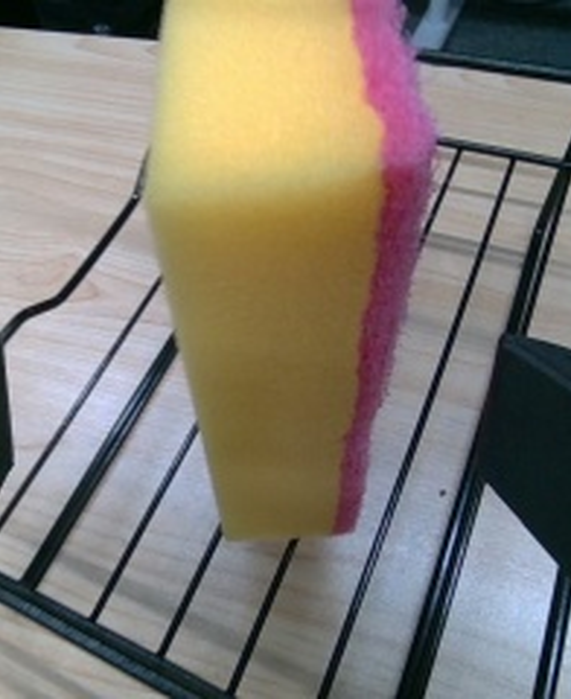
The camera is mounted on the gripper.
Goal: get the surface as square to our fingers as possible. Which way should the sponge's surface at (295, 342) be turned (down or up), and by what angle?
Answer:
turn it up by 37°
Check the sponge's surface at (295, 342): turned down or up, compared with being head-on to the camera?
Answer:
down
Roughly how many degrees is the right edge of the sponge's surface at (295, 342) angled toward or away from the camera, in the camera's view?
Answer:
away by 4°
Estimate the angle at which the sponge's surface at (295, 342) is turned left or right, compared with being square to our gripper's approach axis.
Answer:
left by 4°
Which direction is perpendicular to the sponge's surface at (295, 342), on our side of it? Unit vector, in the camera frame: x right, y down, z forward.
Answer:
x=0.03, y=0.81, z=-0.58
